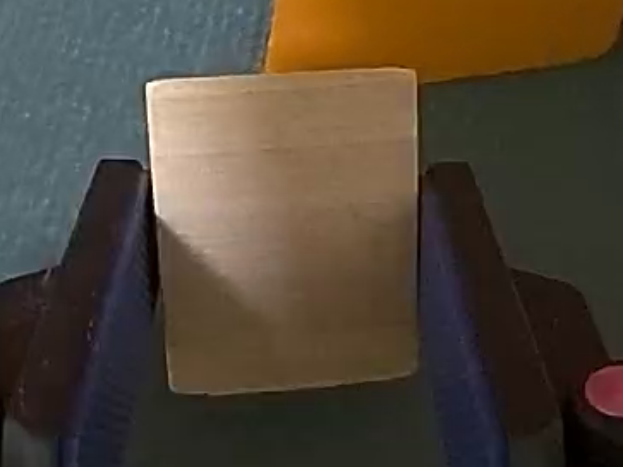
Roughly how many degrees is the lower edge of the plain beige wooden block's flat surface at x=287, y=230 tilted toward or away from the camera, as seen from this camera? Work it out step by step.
Normal (right, down, forward): [0.07, 0.34, -0.94]
Result: 20° away
